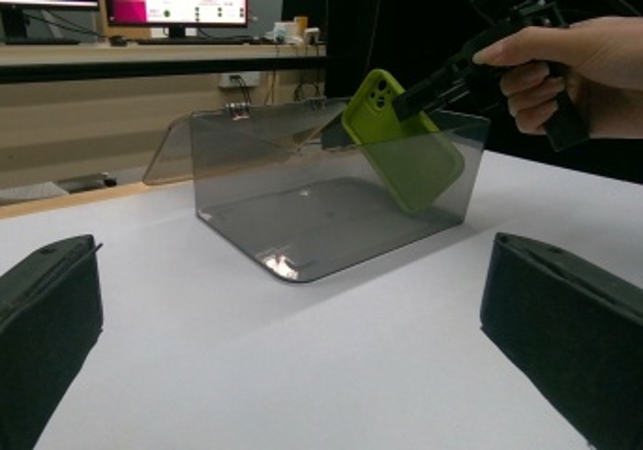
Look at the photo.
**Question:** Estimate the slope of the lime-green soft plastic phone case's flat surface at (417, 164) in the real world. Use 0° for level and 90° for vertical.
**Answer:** 90 degrees

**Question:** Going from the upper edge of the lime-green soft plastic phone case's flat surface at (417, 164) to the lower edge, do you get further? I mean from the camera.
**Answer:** yes

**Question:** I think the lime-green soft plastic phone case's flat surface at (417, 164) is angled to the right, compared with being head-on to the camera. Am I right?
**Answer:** yes

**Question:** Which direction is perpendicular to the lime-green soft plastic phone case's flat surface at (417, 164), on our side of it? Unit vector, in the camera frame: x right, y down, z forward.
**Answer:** [0.68, 0.36, -0.64]

